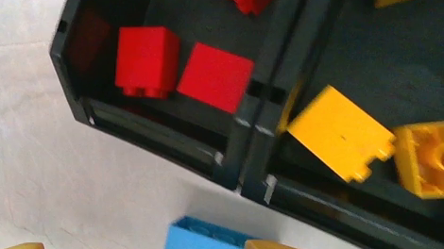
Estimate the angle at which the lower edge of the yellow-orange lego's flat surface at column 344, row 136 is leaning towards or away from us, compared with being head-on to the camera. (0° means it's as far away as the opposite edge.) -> 2° towards us
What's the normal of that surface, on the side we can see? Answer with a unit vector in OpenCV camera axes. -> [-0.17, -0.06, -0.98]
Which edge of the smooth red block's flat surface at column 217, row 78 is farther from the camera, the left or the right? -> the left edge
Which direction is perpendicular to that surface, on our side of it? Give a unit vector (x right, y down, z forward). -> [-0.20, -0.06, -0.98]
